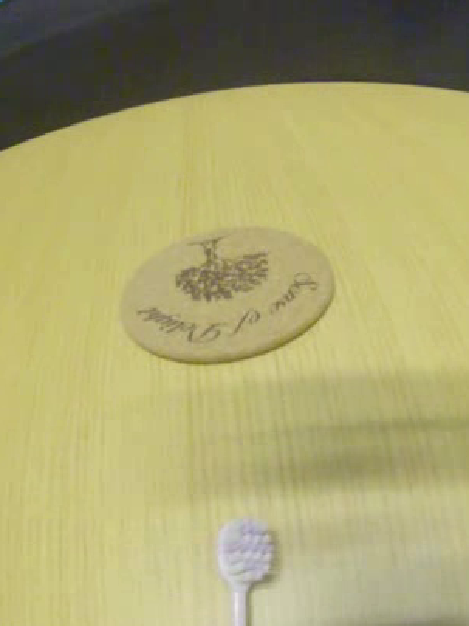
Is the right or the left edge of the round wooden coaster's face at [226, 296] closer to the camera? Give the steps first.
Normal (right, down, forward): x=-0.19, y=-0.68, z=-0.71
Result: the right edge
